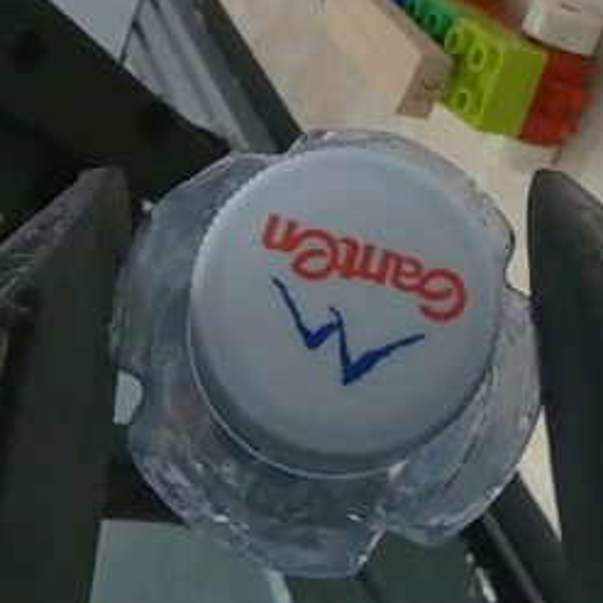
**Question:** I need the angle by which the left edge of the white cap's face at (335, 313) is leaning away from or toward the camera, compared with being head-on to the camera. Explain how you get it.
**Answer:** Normal (right, down, forward): (-0.03, 0.06, -1.00)
Result: 0°

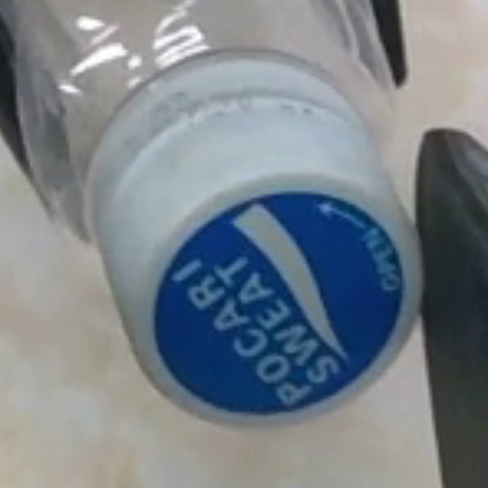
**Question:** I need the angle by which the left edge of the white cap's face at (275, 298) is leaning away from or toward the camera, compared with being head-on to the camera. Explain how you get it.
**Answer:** Normal (right, down, forward): (0.20, 0.53, -0.82)
Result: toward the camera by 16°

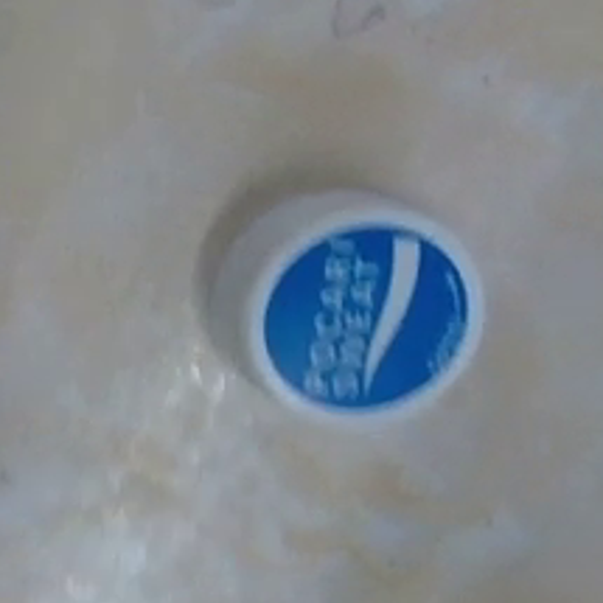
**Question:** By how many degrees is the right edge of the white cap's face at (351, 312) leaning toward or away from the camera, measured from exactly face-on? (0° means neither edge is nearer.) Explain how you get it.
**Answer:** Normal (right, down, forward): (0.27, 0.15, -0.95)
Result: away from the camera by 18°

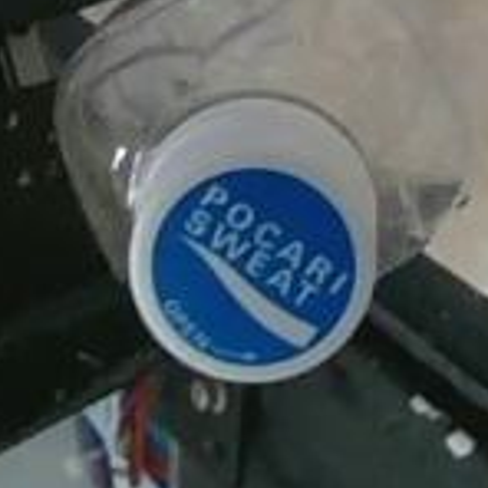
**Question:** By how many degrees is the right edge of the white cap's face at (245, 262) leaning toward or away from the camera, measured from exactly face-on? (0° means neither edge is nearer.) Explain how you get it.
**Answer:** Normal (right, down, forward): (-0.03, 0.31, -0.95)
Result: toward the camera by 2°

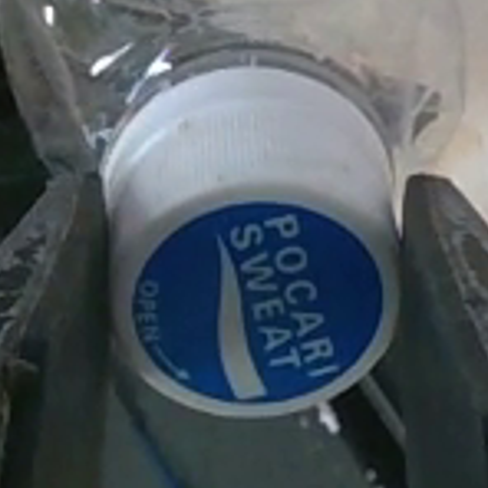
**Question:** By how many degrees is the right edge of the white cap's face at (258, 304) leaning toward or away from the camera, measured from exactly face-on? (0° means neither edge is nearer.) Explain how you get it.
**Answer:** Normal (right, down, forward): (0.04, 0.55, -0.83)
Result: away from the camera by 4°

